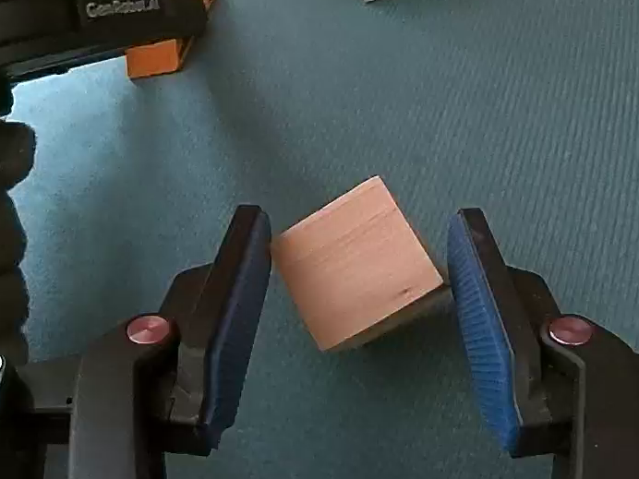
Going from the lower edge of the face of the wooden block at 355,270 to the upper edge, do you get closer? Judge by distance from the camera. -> No
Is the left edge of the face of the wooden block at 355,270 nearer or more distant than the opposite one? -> More distant
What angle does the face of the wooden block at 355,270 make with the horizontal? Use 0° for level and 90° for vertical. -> 14°
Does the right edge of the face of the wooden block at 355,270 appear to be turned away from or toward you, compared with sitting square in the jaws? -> Toward
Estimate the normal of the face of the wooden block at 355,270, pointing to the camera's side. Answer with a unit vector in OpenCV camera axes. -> x=-0.37, y=-0.24, z=-0.90
